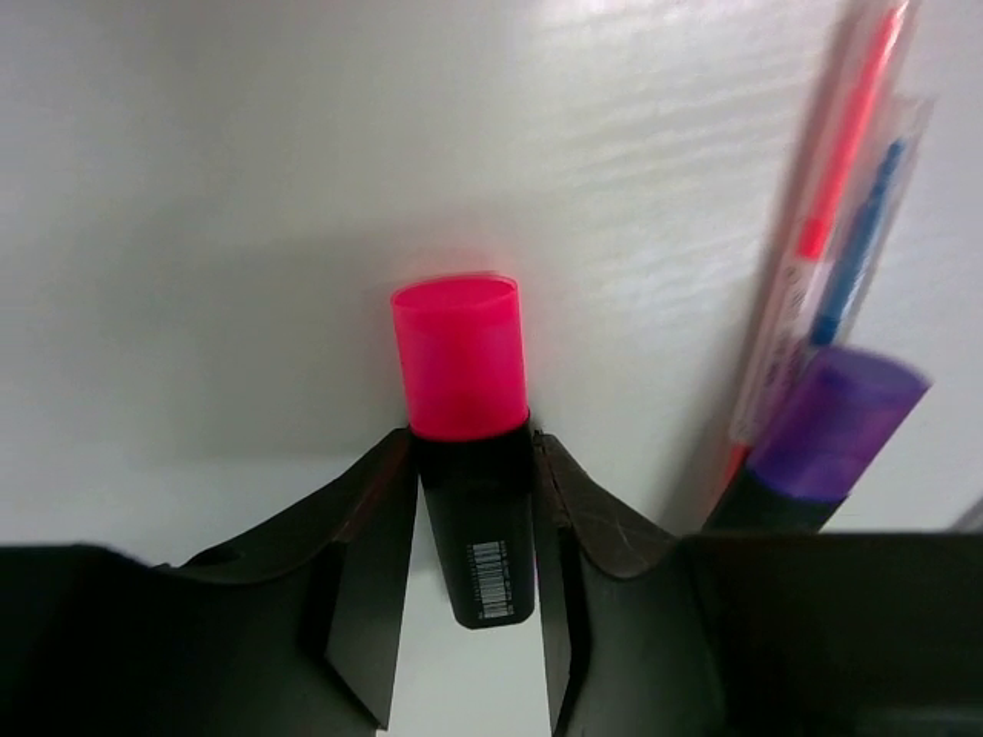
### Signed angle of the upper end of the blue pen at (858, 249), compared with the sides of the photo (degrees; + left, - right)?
-21

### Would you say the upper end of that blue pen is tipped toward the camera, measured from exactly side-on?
yes

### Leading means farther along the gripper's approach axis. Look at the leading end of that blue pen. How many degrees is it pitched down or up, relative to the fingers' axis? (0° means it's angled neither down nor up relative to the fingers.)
up by 67°

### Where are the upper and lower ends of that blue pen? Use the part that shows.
(899, 140) and (821, 348)

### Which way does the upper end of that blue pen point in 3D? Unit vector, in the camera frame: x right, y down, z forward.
(0.10, -0.89, -0.44)

